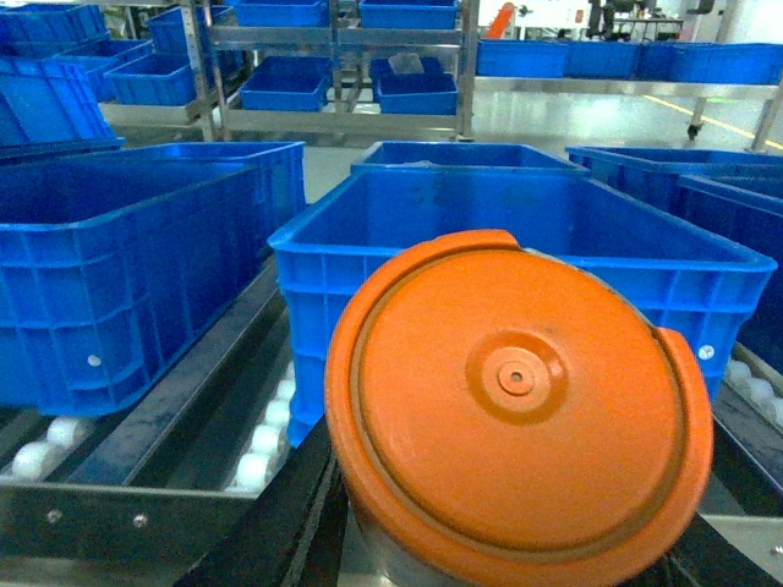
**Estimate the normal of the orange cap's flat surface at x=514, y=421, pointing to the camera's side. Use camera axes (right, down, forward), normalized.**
x=-0.02, y=-0.26, z=-0.97

